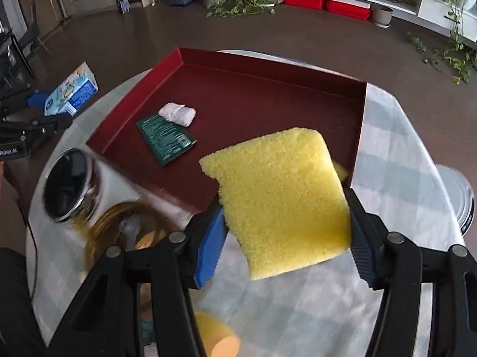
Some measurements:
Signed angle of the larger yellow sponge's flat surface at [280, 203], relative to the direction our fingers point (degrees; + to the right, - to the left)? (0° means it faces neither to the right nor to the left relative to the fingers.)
-2

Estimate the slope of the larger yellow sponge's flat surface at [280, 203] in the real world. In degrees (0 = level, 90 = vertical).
17°

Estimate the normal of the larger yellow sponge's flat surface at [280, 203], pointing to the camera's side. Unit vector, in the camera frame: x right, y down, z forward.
(-0.22, -0.20, -0.96)

